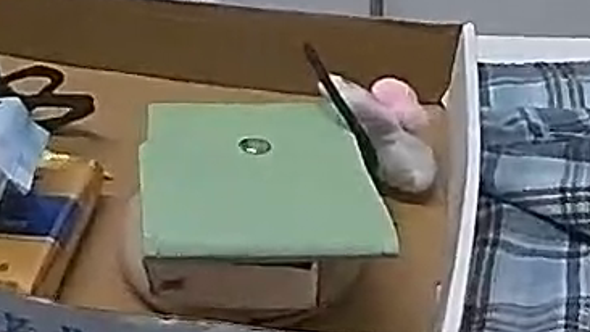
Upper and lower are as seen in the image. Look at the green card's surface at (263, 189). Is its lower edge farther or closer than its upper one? Closer
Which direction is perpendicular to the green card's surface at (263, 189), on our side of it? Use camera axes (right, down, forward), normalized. (0.05, -0.86, -0.50)
